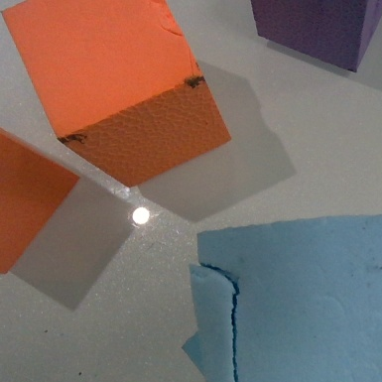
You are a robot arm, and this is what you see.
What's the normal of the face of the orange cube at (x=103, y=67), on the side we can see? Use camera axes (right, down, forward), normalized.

[-0.27, -0.29, -0.92]

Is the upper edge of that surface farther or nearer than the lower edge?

farther

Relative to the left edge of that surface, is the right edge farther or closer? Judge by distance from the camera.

closer

